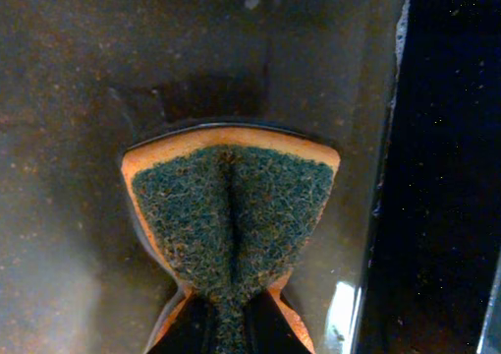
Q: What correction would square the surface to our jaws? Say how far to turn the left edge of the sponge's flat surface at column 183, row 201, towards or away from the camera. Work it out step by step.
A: Normal (right, down, forward): [0.19, -0.08, -0.98]
Line between the fingertips: [1.00, 0.01, 0.07]
Result: turn it 7 deg away from the camera
